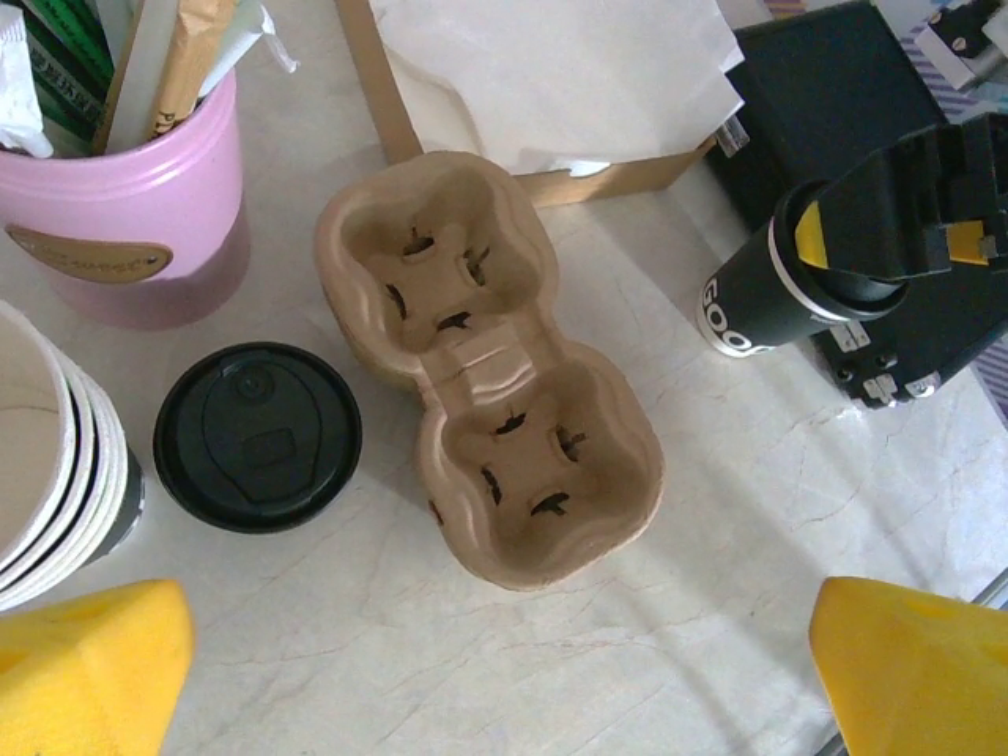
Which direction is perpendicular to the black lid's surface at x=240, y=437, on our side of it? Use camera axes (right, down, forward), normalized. (0.38, -0.25, -0.89)
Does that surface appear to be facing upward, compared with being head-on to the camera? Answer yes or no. yes
